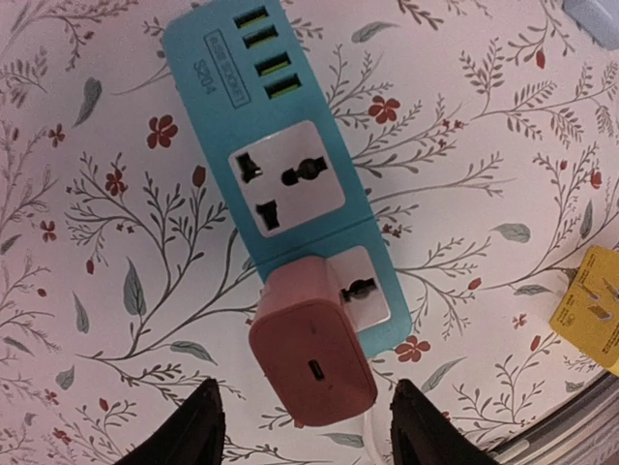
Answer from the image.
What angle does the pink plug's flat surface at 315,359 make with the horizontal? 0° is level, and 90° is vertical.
1°
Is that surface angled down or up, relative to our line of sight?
down
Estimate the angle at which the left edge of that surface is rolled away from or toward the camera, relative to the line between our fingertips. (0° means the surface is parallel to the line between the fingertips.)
0°
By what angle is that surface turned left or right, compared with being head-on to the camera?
1° right
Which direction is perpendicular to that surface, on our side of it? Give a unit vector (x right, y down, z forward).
(0.00, 0.18, -0.98)
